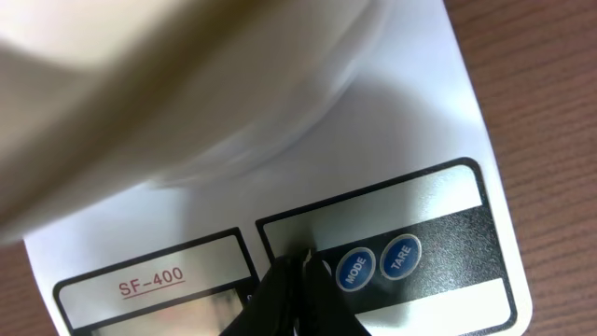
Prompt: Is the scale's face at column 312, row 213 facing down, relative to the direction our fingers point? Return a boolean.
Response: false

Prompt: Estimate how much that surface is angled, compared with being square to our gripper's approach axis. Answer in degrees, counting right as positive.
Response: -4

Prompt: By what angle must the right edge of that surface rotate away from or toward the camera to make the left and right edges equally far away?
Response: turn it away from the camera by 1°

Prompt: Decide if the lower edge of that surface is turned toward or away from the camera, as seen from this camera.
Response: away from the camera

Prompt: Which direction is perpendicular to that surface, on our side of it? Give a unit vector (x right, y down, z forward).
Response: (-0.07, 0.10, -0.99)

